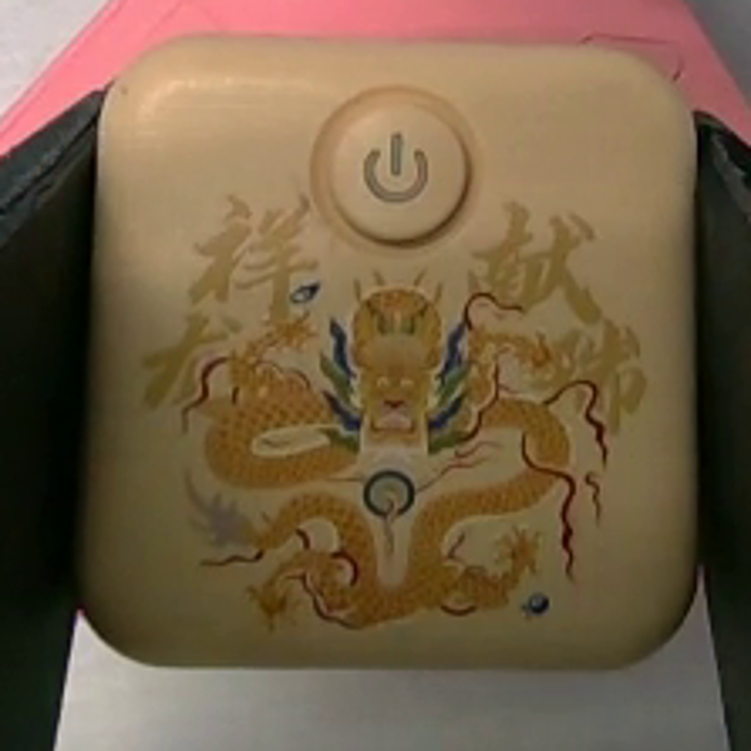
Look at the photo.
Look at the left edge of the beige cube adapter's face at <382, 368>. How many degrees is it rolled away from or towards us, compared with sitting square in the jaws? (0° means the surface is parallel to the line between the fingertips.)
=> 0 degrees
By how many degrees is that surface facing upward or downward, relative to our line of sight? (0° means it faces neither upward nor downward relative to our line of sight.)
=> downward by 6 degrees
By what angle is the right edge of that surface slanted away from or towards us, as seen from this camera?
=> towards us by 4 degrees
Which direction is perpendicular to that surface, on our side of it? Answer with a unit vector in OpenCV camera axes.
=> [-0.07, 0.10, -0.99]
